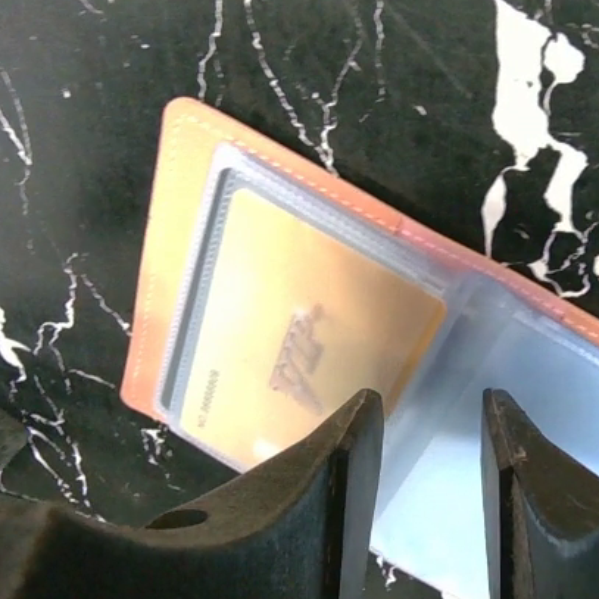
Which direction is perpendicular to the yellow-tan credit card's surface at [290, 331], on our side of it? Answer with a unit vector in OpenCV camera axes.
x=-0.46, y=0.41, z=-0.79
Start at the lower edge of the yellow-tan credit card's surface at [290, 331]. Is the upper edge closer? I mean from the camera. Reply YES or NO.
YES
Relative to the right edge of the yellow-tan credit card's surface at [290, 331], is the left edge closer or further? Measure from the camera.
further
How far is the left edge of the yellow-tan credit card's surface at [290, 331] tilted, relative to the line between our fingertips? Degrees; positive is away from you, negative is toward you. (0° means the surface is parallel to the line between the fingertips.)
16
